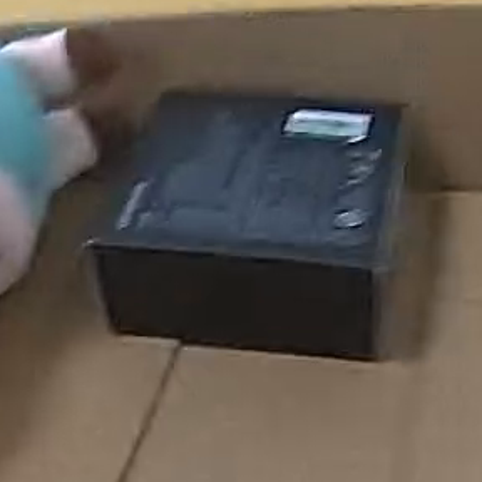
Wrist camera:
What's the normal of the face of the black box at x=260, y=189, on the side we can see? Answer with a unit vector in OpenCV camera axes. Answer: x=-0.09, y=-0.76, z=-0.65
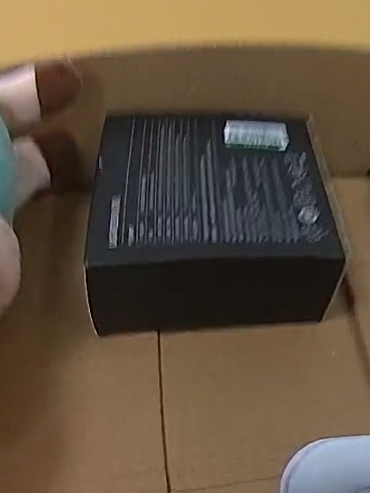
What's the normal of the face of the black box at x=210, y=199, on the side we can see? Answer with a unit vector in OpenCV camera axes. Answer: x=0.03, y=-0.68, z=-0.73
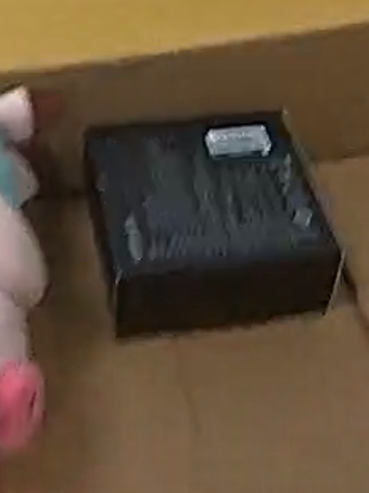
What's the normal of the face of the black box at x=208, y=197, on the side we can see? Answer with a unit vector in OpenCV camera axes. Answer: x=0.07, y=-0.68, z=-0.73
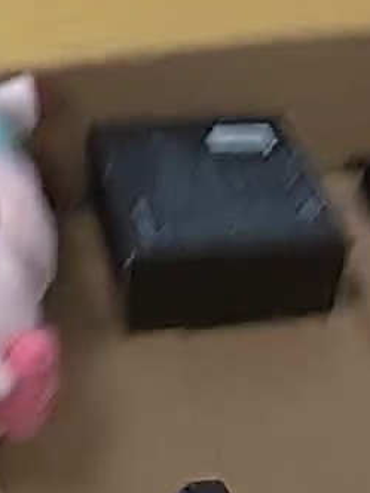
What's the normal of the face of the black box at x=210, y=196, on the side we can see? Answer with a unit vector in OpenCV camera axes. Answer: x=0.11, y=-0.75, z=-0.65
